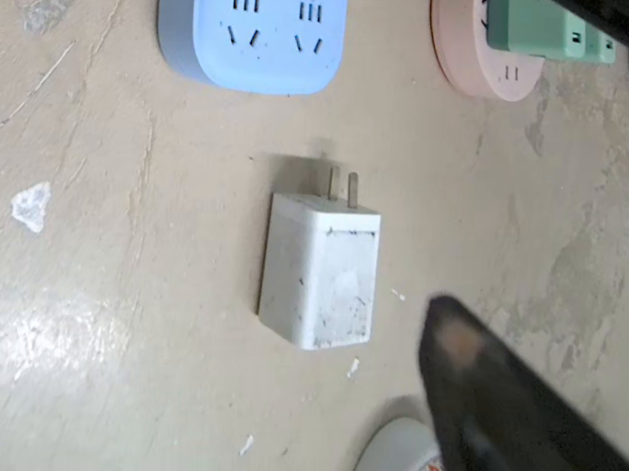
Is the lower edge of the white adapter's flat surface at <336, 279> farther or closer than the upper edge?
Farther
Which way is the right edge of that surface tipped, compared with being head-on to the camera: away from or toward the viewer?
Away from the viewer
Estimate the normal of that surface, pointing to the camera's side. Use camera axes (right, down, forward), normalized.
x=0.74, y=0.26, z=-0.62
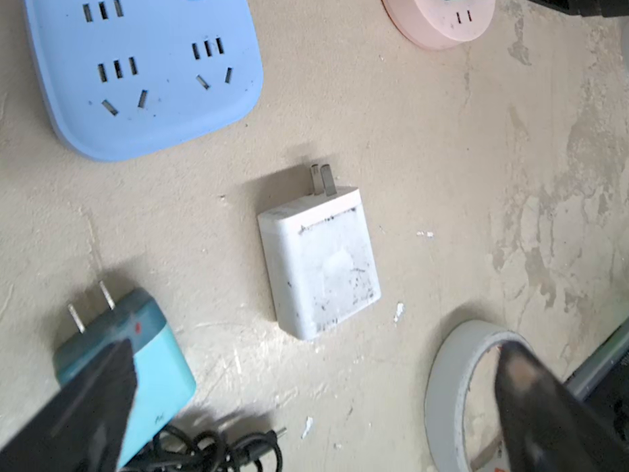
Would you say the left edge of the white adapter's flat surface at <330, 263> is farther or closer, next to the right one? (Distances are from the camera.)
Closer
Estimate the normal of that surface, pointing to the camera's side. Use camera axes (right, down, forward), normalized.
x=0.52, y=0.11, z=-0.85
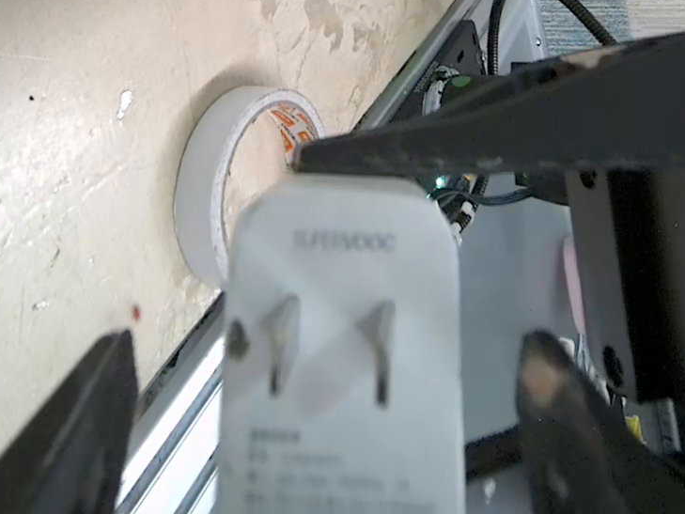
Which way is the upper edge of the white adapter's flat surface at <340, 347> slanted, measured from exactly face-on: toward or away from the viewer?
Toward the viewer
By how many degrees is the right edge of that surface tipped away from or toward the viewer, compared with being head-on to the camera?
4 degrees toward the viewer
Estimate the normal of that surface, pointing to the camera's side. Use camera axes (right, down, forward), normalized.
x=-0.06, y=0.12, z=-0.99
